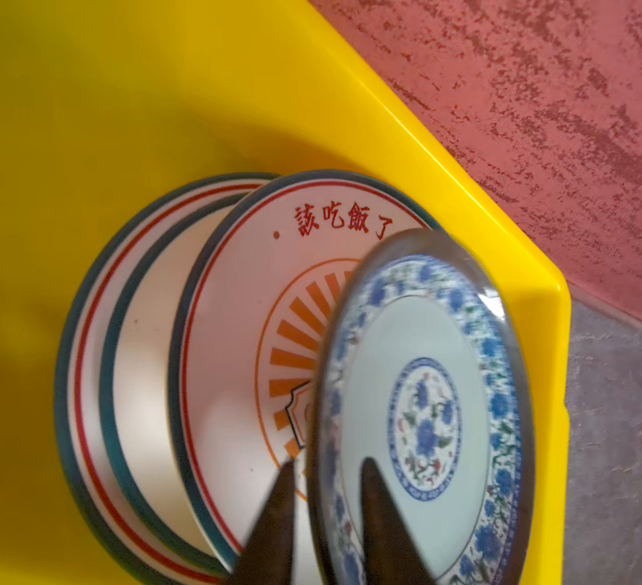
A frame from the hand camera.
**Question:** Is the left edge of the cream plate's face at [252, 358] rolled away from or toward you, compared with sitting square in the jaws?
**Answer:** Toward.

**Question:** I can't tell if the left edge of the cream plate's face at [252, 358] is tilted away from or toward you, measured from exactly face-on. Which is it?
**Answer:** Toward.

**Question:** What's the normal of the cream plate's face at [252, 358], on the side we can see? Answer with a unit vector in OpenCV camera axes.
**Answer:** (0.59, -0.18, -0.79)

